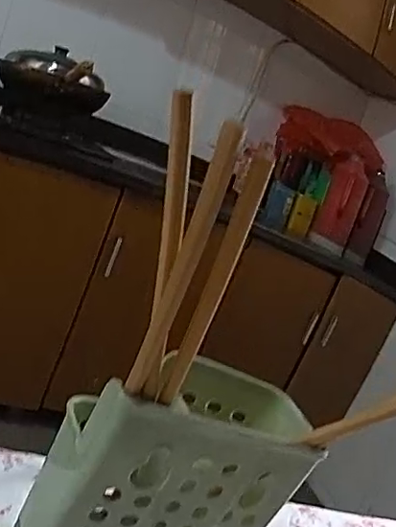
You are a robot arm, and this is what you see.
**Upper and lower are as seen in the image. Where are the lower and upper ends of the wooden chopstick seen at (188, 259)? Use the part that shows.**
(131, 395) and (236, 121)

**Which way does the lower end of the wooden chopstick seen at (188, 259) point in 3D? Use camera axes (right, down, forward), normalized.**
[-0.33, 0.75, 0.57]

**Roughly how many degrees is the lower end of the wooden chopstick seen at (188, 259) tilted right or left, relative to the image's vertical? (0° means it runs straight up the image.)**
21° left

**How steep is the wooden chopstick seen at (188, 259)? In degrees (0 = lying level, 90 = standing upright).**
65°

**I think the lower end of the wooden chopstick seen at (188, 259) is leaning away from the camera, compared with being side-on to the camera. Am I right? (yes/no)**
yes

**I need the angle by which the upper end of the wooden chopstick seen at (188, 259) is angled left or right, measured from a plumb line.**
2° left

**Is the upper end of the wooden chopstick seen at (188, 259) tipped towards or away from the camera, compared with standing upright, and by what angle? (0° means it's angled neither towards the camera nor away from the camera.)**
25° towards

